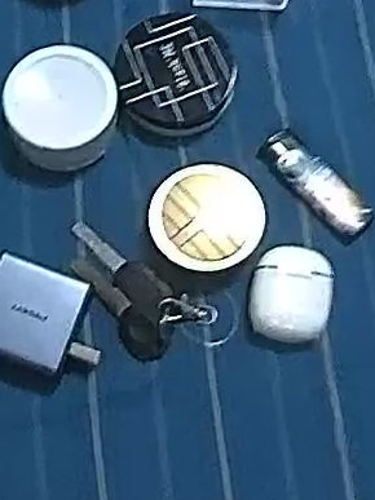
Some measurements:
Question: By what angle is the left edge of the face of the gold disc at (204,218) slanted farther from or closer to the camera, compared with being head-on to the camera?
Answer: Closer to the camera by 6°

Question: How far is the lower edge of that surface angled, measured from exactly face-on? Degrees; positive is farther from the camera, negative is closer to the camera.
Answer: -17

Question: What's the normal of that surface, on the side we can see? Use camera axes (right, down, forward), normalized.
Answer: x=0.08, y=-0.25, z=-0.96

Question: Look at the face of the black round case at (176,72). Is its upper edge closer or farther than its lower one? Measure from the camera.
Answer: Farther

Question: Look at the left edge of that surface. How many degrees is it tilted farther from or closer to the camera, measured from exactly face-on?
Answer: 0°

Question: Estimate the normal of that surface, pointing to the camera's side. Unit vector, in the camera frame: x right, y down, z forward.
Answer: x=0.01, y=-0.19, z=-0.98

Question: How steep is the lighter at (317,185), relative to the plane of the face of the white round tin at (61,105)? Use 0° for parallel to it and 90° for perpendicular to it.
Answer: 1°

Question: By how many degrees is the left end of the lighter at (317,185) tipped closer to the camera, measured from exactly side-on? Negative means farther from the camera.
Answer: -3

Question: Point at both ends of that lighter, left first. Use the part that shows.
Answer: (269,141) and (365,229)

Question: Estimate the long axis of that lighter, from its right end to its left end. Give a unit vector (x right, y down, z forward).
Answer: x=-0.70, y=-0.71, z=0.11

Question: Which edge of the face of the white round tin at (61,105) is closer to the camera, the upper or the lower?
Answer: The lower edge

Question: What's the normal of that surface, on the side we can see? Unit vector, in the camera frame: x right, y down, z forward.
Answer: x=0.08, y=-0.25, z=-0.97

